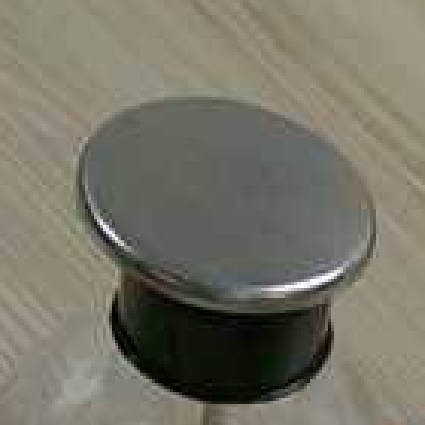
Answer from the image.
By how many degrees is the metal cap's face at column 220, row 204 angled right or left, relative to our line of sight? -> right by 7 deg
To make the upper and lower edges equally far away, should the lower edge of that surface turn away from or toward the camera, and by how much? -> turn it away from the camera by 44 deg
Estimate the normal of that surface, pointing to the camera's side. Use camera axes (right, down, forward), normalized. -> [0.08, -0.69, -0.72]
